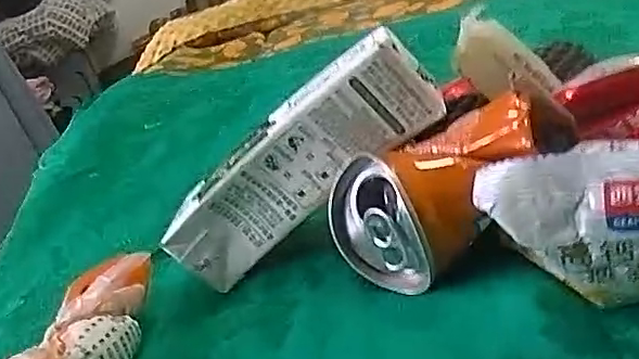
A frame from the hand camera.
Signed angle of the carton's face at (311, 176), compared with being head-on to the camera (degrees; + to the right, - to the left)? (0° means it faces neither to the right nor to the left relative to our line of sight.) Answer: -7
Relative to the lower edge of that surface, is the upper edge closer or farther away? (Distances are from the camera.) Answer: closer
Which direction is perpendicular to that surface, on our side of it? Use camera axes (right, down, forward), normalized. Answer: x=-0.10, y=0.37, z=-0.92
